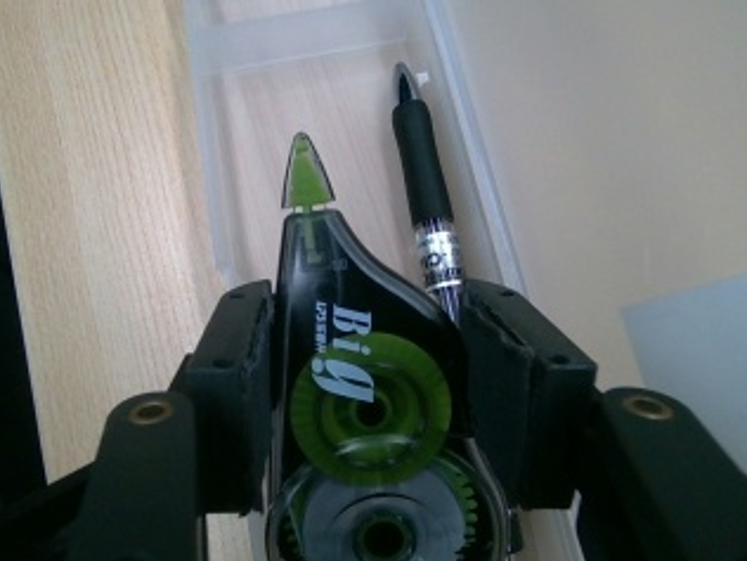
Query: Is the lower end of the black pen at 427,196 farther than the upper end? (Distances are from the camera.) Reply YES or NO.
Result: NO
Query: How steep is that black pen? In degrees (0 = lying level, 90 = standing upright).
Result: 0 degrees
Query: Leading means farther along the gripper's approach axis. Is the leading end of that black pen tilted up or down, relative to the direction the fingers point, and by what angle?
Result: up by 57 degrees
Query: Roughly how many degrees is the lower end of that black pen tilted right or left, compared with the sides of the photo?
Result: right by 12 degrees
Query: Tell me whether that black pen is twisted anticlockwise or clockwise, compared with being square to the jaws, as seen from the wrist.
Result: anticlockwise
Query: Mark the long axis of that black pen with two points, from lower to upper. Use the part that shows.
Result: 453,321 and 400,64
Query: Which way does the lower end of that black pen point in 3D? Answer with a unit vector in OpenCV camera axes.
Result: [0.16, 0.96, -0.24]
